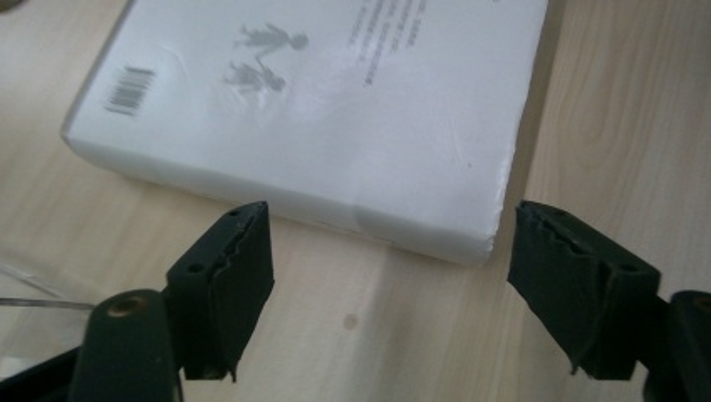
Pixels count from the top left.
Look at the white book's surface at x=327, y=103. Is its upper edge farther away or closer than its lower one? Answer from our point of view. Farther away
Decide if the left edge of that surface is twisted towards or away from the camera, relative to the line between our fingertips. Away from the camera
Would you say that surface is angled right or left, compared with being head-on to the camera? Left
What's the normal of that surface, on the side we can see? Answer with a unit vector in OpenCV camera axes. [-0.16, -0.24, -0.96]
